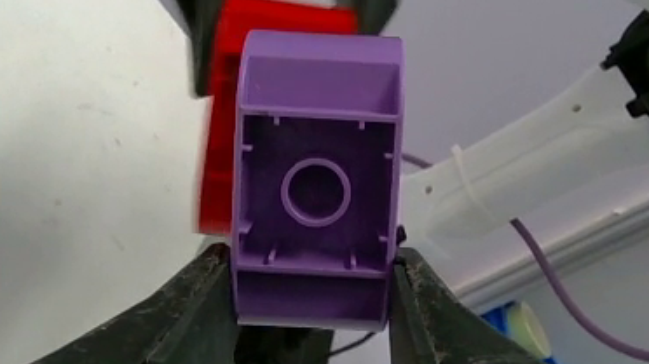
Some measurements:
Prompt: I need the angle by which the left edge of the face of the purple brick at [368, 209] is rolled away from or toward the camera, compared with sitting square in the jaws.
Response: 2° away from the camera

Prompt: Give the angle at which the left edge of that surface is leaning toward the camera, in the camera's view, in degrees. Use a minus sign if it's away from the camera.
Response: 0

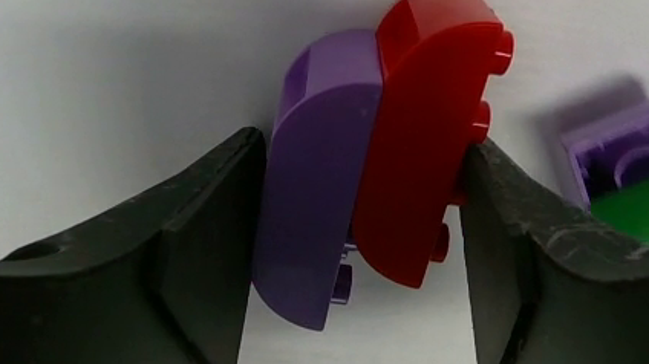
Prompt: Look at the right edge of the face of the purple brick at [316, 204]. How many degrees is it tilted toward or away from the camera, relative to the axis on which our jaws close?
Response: 4° away from the camera

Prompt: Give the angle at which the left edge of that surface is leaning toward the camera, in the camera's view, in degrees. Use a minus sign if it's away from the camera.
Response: -3

